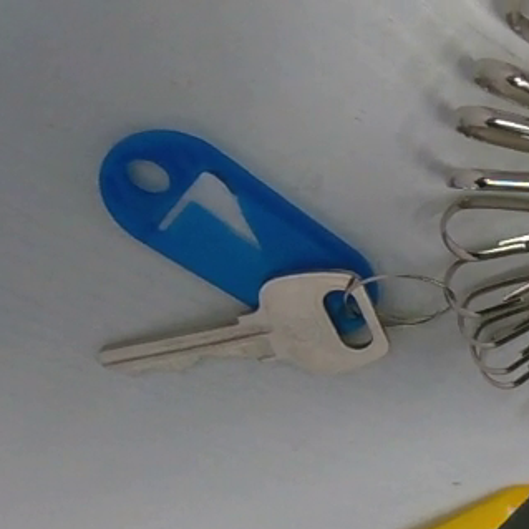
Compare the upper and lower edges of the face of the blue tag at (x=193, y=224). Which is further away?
Lower.
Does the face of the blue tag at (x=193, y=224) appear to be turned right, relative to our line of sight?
No.
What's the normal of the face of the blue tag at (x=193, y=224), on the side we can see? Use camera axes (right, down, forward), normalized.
x=-0.15, y=0.44, z=-0.88
